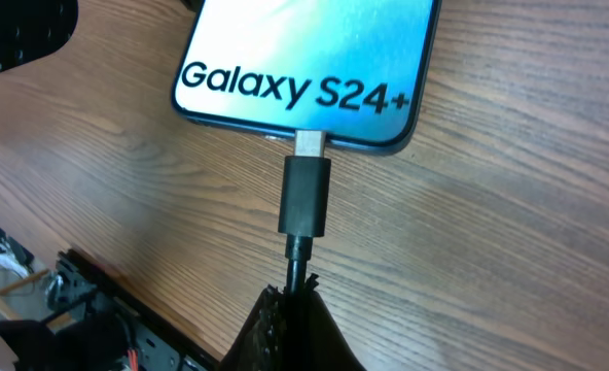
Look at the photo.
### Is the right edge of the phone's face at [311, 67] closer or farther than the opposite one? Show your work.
Normal (right, down, forward): x=-0.23, y=-0.16, z=-0.96
Result: closer

